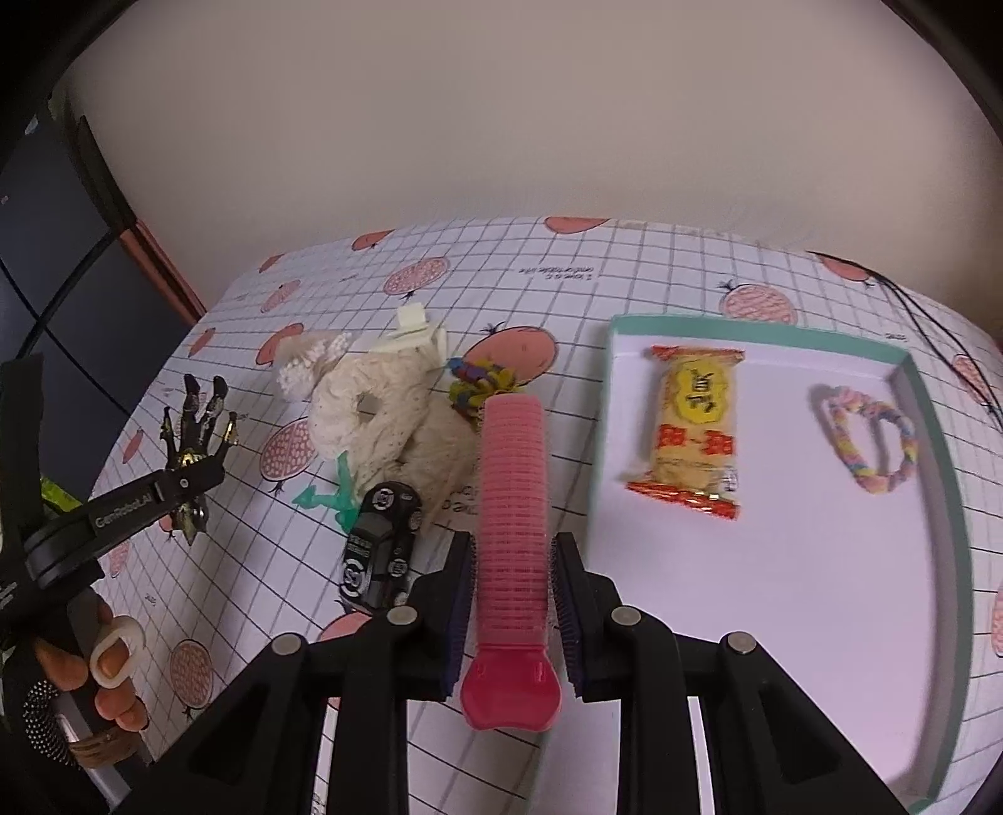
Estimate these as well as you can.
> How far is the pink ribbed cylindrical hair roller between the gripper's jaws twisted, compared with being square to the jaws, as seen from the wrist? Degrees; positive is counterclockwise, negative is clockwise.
-1
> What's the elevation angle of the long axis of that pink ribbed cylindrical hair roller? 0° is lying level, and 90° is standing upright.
8 degrees.
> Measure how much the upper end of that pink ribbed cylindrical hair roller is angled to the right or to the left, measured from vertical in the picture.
0 degrees.
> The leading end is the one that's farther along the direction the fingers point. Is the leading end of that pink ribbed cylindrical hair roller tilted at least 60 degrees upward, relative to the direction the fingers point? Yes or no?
No.
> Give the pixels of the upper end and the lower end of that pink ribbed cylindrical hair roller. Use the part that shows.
x=513, y=392 and x=510, y=732
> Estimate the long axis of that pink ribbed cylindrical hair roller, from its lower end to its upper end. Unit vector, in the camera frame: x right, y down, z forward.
(0.02, -0.87, 0.50)
